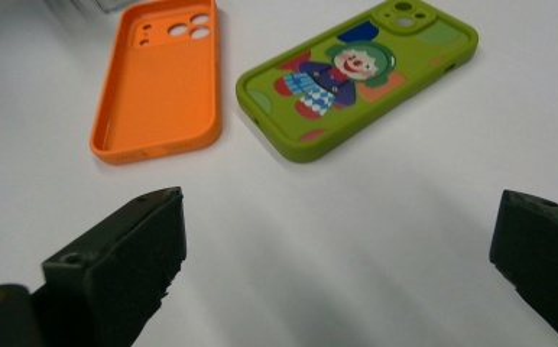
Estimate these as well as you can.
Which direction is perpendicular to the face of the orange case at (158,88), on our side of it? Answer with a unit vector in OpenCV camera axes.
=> (-0.17, -0.53, -0.83)
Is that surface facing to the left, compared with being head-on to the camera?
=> yes
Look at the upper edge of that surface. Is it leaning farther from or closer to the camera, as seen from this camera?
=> farther from the camera
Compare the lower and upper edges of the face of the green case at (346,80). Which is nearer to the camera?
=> the lower edge
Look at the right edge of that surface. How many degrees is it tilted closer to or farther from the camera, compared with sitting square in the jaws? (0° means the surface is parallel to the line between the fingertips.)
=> 6 degrees closer to the camera
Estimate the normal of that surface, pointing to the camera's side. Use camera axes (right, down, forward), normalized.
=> (-0.17, -0.53, -0.83)
